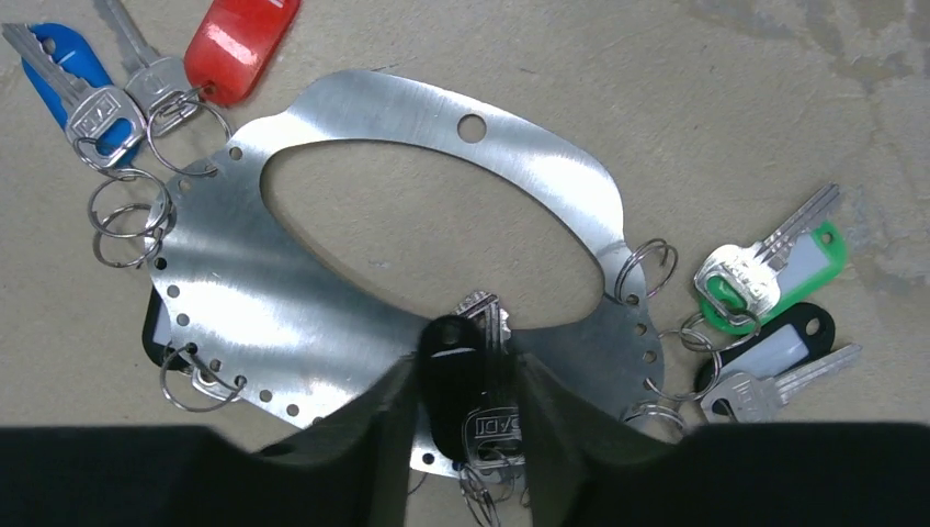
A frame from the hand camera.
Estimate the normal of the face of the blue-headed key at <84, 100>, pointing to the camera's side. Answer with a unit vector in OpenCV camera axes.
(-0.04, 0.14, -0.99)
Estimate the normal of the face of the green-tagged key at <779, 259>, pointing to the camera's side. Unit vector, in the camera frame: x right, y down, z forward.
(-0.06, 0.03, -1.00)
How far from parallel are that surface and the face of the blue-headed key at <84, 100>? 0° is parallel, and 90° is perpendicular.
6°
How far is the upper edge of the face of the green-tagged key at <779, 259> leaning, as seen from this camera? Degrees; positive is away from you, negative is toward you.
-2
